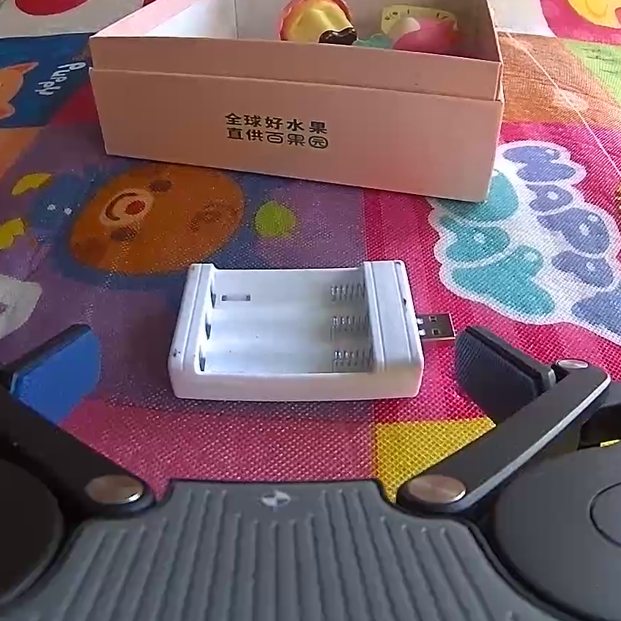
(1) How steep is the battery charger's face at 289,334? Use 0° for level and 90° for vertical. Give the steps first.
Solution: Normal (right, down, forward): x=0.02, y=-0.68, z=-0.73
Up: x=-0.01, y=-0.68, z=-0.73
Result: 1 degree
